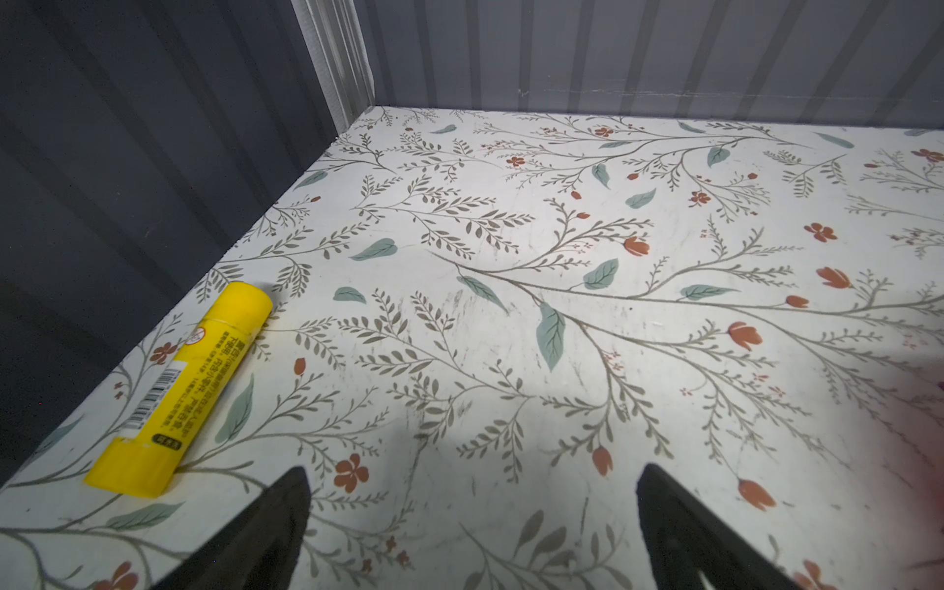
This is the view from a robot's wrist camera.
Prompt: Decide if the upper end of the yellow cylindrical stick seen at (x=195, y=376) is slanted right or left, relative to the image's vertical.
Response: right

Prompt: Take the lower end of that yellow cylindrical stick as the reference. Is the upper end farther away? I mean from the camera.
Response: yes

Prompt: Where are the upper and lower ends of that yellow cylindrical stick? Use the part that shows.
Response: (x=256, y=288) and (x=115, y=492)

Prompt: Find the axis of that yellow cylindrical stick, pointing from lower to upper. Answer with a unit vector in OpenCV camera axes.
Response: (0.15, -0.76, 0.63)

